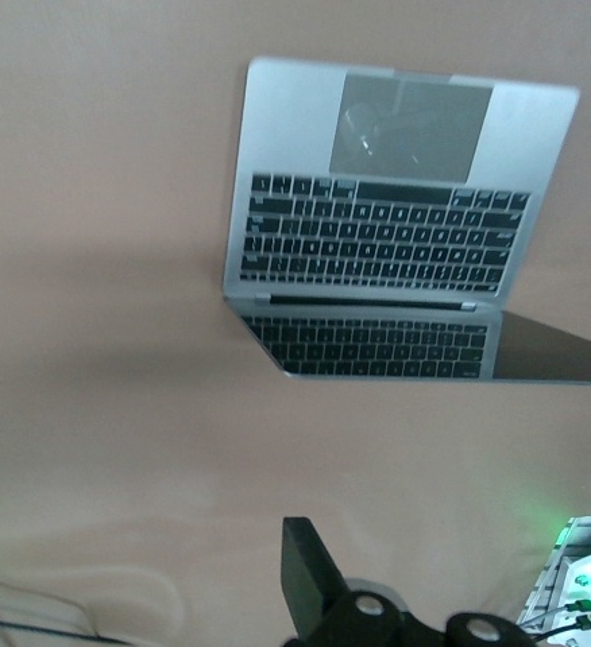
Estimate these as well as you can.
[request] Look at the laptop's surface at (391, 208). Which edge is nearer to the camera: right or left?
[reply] The left edge
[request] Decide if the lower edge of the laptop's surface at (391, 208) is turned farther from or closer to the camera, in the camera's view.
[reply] Farther from the camera
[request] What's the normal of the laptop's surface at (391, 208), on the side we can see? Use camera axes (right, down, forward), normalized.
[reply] x=0.31, y=0.38, z=-0.87
